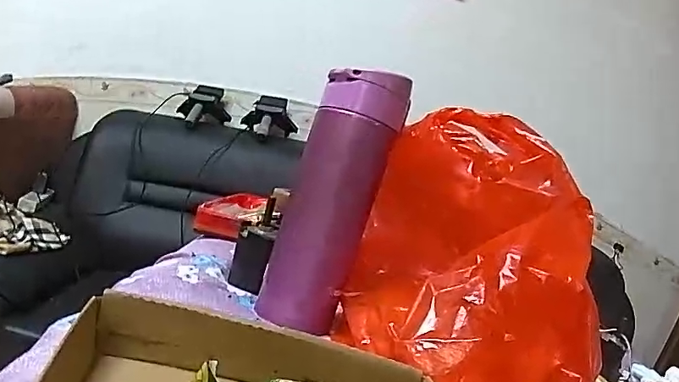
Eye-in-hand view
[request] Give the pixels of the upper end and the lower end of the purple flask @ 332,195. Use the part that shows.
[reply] 375,66 and 288,327
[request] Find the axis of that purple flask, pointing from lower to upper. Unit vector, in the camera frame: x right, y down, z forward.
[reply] (0.31, -0.95, 0.05)
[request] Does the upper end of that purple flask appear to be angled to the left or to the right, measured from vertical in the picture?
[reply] right
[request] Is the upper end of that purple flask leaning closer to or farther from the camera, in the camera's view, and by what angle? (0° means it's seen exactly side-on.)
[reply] farther by 2 degrees
